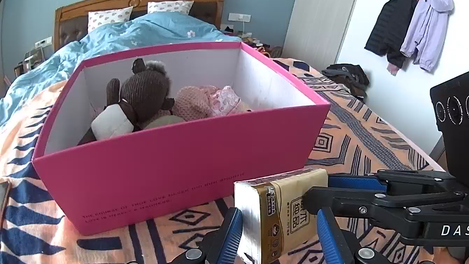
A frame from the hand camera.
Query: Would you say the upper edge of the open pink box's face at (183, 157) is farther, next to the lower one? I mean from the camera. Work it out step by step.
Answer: Normal (right, down, forward): (0.41, 0.58, -0.71)
Result: no
